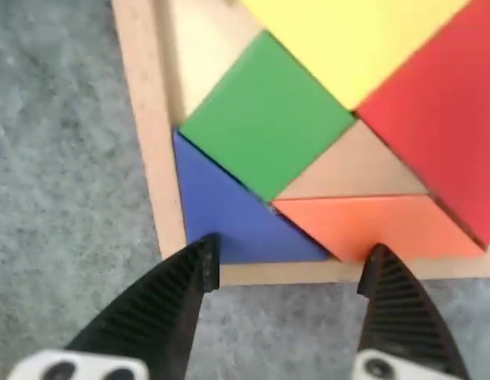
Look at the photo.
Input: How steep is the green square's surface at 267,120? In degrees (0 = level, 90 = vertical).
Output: 0 degrees.
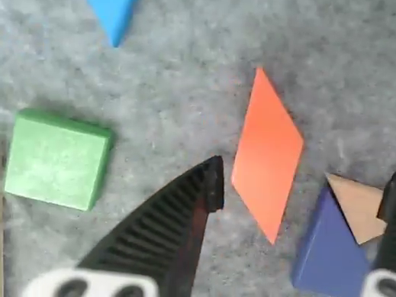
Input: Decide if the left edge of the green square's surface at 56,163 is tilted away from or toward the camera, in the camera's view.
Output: Away.
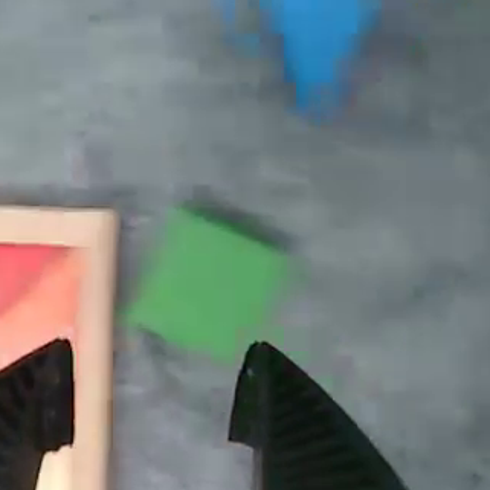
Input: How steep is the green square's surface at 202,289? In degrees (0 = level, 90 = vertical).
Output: 1 degree.
